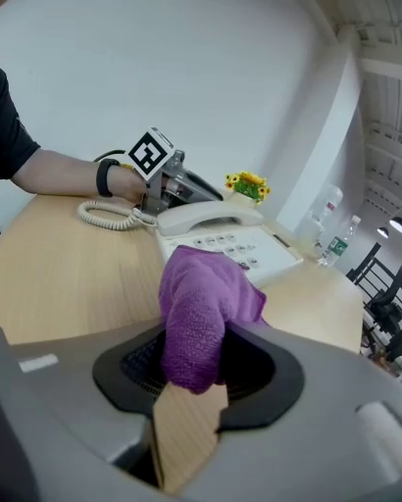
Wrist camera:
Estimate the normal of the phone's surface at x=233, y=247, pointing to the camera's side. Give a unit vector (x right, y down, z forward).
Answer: [0.13, -0.72, -0.68]
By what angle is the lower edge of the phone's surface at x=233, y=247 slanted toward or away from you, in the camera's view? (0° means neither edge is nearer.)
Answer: Toward by 50°
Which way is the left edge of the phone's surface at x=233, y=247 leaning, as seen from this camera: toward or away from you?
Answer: Toward
